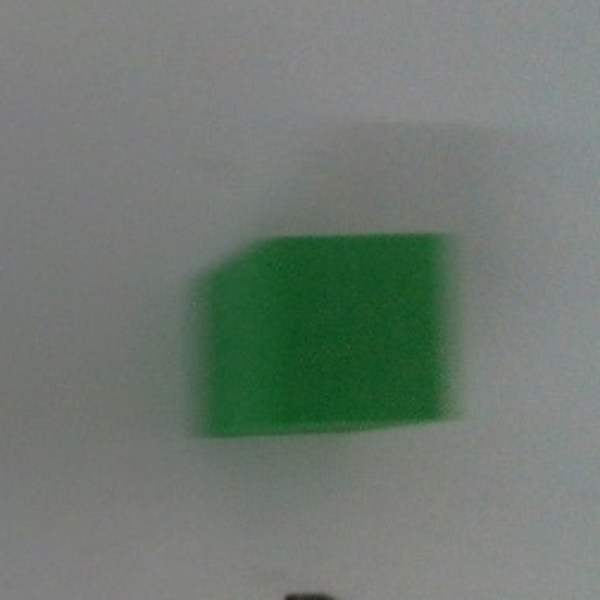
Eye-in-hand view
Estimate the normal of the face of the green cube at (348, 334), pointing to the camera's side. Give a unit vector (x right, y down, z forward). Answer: x=0.37, y=-0.12, z=-0.92
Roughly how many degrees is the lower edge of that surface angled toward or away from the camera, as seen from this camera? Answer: toward the camera by 6 deg
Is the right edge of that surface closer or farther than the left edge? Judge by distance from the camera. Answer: farther
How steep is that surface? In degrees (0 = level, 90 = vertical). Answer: 6 deg
